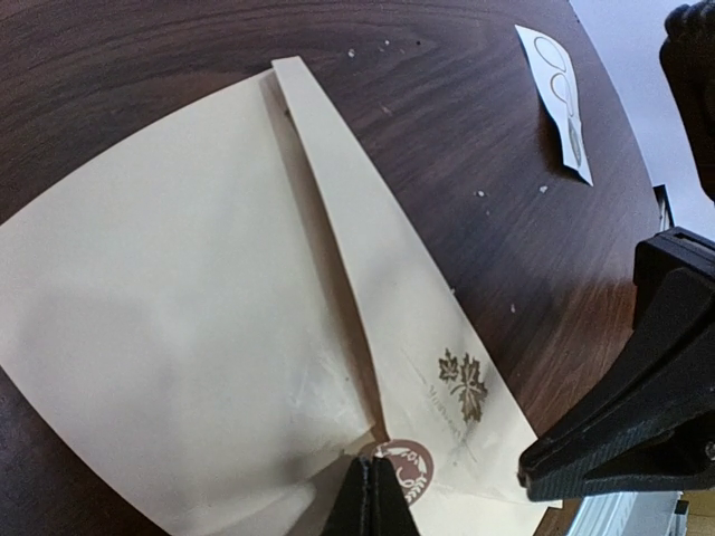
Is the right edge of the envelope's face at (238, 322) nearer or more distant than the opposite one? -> more distant
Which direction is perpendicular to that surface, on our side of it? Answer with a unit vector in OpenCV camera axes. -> [0.54, -0.15, -0.83]
